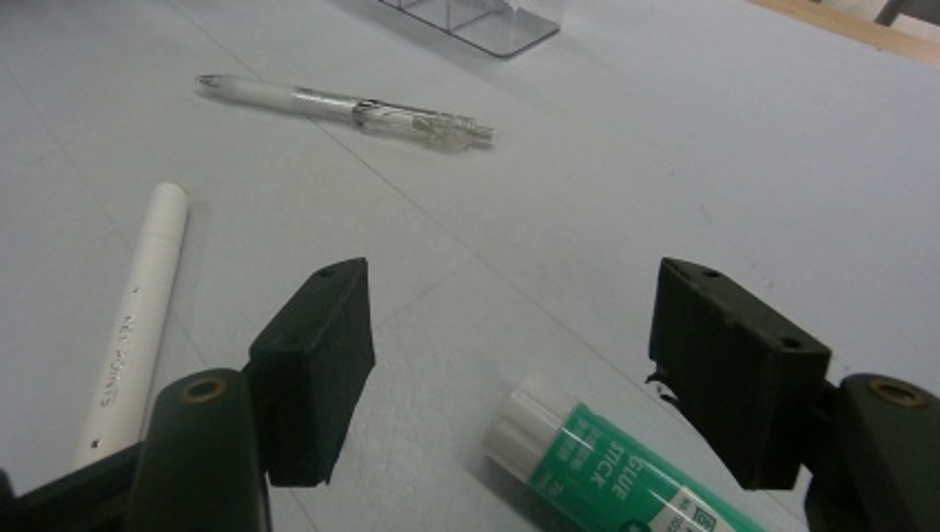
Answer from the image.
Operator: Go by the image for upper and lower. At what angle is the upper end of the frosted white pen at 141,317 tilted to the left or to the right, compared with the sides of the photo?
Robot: 14 degrees right.
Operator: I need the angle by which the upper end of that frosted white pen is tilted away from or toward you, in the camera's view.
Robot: 35 degrees away.
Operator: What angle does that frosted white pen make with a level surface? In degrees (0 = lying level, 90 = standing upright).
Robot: 0 degrees.
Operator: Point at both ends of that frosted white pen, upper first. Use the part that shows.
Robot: 175,184 and 103,466
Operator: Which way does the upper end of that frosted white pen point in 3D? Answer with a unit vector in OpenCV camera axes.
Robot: x=-0.20, y=-0.77, z=0.60
